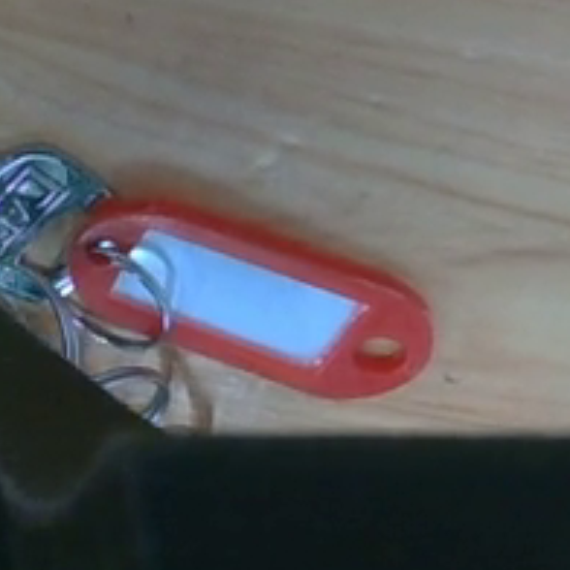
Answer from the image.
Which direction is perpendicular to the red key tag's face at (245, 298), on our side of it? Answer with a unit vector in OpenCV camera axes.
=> (0.03, 0.68, -0.74)
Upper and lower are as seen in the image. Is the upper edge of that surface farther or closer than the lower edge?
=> Closer
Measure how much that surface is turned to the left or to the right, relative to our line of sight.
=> 0 degrees
